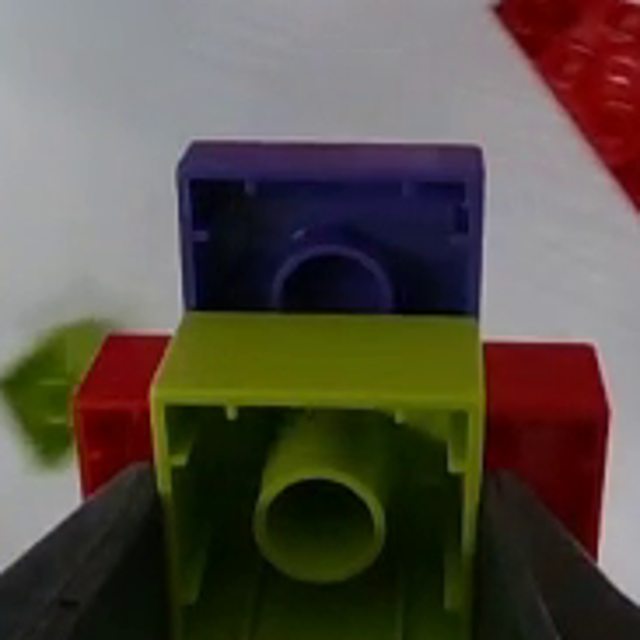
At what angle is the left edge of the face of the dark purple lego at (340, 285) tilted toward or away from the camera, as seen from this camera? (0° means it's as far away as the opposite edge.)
7° away
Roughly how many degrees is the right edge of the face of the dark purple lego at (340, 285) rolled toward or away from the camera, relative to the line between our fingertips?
5° toward
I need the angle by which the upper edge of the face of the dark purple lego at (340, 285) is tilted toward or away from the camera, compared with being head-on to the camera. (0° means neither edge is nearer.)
23° toward
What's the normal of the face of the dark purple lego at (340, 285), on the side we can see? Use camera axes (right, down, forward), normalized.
(-0.13, 0.42, -0.90)
